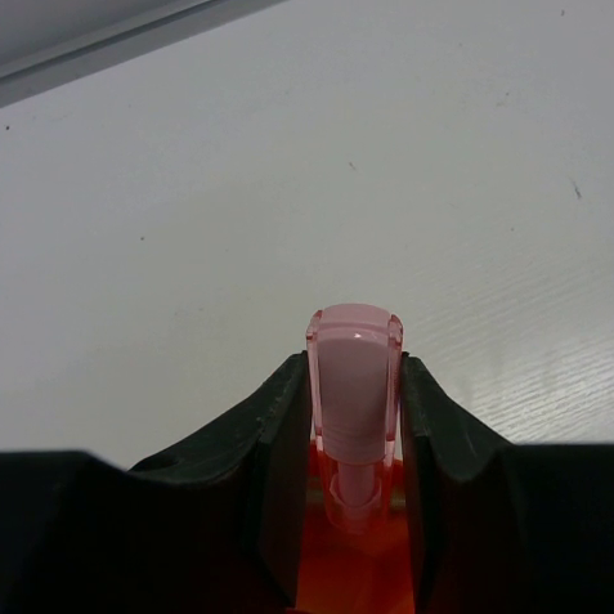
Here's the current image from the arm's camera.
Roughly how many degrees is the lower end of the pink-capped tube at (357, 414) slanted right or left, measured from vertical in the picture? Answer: Right by 3°
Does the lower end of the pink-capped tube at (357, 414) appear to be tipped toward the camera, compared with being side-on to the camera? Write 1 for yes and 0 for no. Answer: 0
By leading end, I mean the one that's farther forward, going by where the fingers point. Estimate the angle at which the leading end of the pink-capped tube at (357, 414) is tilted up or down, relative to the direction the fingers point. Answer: Up by 75°
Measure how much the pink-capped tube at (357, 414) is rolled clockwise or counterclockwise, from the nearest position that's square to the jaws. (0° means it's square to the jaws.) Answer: 0°
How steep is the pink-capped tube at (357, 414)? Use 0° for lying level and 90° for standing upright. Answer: 52°
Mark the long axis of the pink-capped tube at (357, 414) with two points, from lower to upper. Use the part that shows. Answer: (362, 533) and (352, 304)
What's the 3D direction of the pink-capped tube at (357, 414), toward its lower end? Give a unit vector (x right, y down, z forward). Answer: [0.09, 0.82, 0.57]
